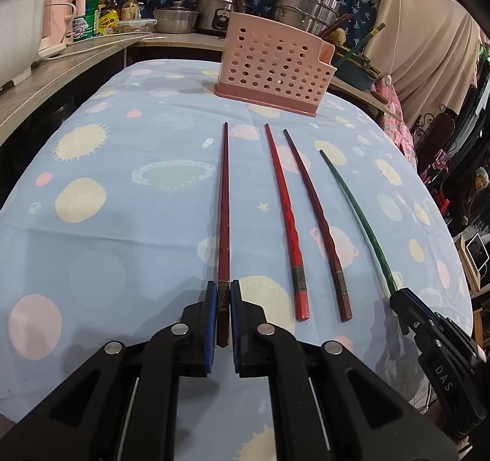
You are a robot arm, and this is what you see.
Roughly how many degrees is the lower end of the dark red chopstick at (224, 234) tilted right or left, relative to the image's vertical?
left by 1 deg
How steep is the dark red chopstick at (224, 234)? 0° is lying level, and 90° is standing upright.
3 deg
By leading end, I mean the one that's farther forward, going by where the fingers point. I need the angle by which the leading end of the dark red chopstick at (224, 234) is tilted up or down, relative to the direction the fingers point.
up by 39 deg
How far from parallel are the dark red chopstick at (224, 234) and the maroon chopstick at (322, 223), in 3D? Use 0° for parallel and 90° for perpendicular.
4 deg
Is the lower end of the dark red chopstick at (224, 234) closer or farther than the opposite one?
closer
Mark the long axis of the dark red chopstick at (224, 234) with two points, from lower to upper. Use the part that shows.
(222, 347) and (225, 122)
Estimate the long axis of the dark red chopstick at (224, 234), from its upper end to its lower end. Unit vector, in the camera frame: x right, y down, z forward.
(0.04, 0.81, -0.59)
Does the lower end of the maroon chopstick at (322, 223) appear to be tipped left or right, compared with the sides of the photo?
right
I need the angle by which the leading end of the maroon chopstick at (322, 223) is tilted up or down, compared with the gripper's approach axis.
up by 42 deg
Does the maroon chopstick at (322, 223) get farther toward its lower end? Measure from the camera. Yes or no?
no
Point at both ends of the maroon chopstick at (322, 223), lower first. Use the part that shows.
(347, 321) and (284, 129)
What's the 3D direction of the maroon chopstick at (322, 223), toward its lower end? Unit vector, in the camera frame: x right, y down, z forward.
(0.09, 0.84, -0.53)
